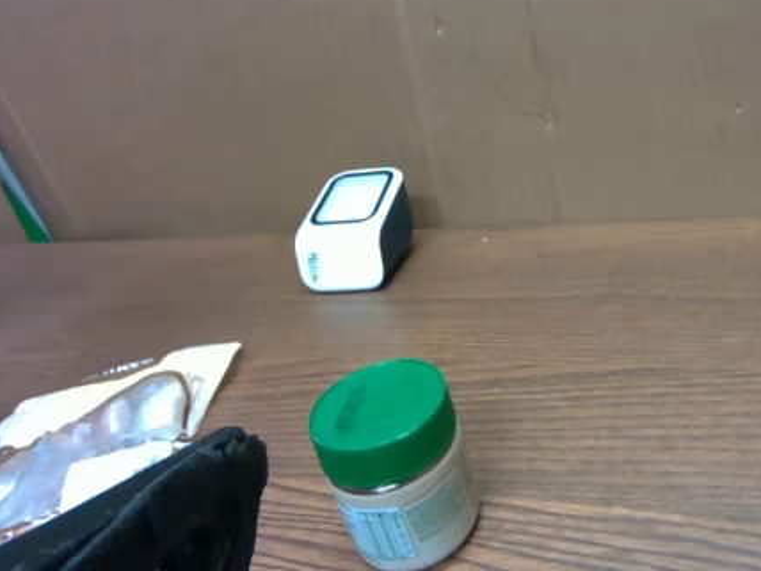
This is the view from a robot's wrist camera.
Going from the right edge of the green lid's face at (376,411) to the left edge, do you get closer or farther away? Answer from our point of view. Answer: farther away
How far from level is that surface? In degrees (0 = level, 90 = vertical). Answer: 1°
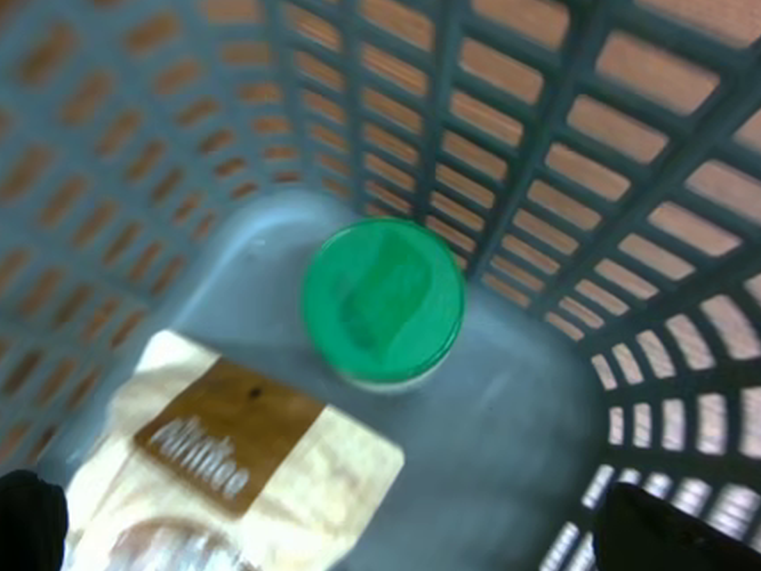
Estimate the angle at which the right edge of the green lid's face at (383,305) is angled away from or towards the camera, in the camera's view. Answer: towards by 4°
